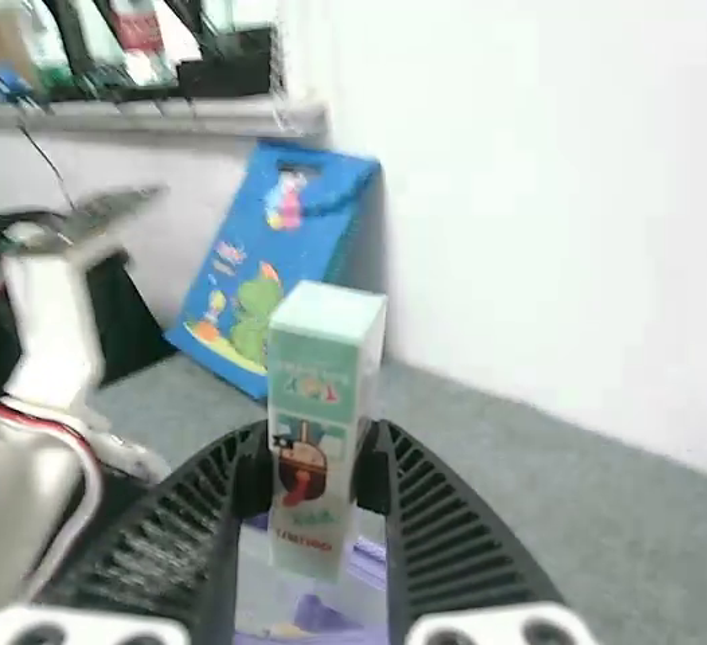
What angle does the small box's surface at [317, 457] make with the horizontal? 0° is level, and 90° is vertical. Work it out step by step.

Normal (right, down, forward): x=-0.25, y=0.45, z=-0.86
Up: x=-0.09, y=-0.89, z=-0.44
Result: 90 degrees.

